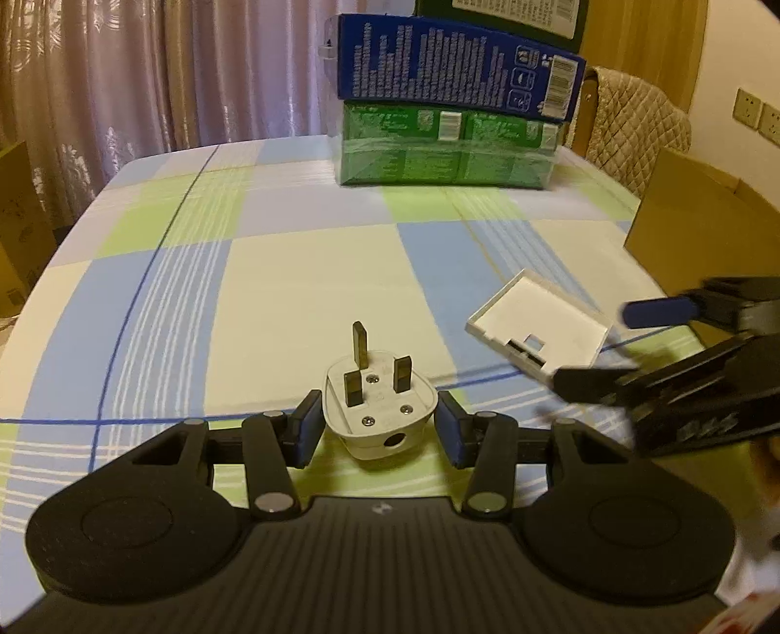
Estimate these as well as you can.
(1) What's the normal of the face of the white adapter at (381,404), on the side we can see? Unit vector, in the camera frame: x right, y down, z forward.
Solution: [0.08, -0.75, -0.65]
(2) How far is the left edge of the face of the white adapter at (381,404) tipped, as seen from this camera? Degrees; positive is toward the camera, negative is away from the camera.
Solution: 4
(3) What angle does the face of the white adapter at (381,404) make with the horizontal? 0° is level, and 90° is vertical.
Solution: 4 deg.
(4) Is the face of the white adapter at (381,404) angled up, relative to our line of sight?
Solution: Yes.
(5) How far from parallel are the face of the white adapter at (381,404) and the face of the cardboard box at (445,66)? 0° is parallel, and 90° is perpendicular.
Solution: 85 deg.
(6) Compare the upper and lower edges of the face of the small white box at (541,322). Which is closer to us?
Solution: Lower.
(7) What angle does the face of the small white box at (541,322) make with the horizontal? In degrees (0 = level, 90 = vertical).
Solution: 2 deg.
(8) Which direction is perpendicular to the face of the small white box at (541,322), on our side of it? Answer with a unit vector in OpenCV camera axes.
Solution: [0.06, -0.70, -0.71]
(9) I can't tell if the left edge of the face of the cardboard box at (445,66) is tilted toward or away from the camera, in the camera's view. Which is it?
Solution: Toward.
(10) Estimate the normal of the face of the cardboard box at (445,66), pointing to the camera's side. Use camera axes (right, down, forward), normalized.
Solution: [0.22, 0.71, -0.67]
